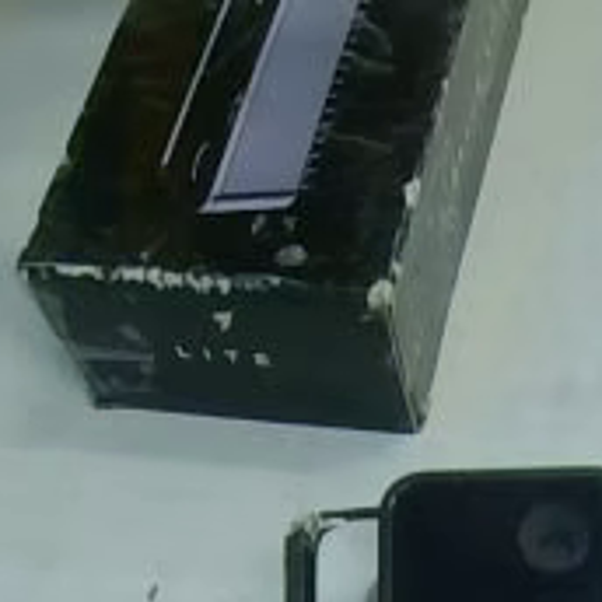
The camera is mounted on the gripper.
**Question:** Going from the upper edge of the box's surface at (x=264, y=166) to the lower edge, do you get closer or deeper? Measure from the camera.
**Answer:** Closer.

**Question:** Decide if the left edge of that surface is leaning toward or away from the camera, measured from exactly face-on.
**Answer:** Away.

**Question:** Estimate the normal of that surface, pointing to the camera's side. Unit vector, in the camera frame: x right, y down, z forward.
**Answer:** x=-0.22, y=-0.71, z=-0.67

